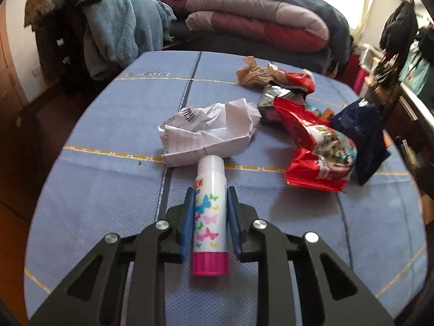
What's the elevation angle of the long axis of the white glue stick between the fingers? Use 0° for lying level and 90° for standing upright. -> 4°
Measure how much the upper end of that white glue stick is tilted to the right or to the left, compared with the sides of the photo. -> 1° right
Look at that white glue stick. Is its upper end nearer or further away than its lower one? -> Further away
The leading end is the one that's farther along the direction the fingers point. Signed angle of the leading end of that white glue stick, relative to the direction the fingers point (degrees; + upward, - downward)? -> 39
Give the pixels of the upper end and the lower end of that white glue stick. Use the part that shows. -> 213,155 and 210,276
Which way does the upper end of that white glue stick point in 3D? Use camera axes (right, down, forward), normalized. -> (0.00, -0.85, 0.52)
